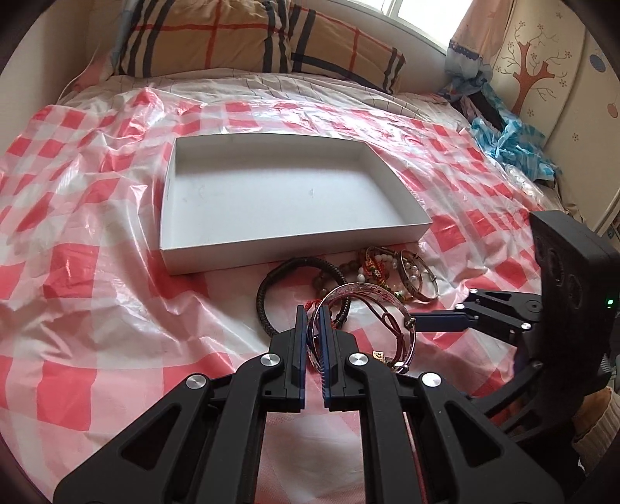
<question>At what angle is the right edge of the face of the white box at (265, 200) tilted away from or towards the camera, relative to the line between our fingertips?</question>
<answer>away from the camera by 14 deg</answer>
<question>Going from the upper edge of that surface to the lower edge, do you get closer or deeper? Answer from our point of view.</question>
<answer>closer</answer>
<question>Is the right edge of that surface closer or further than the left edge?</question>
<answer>further</answer>
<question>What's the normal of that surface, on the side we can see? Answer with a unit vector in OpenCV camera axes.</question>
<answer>(0.26, -0.58, -0.77)</answer>
